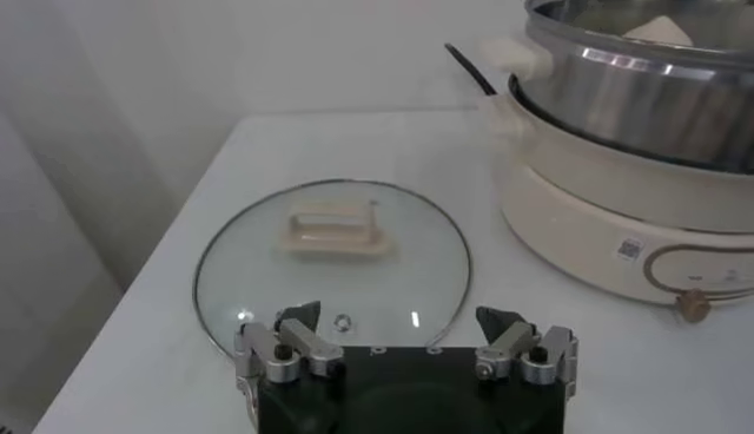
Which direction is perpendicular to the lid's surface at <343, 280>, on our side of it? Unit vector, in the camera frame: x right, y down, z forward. [-0.03, -0.76, -0.65]
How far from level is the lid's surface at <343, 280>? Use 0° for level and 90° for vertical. 0°
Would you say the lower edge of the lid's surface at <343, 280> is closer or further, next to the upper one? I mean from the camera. closer
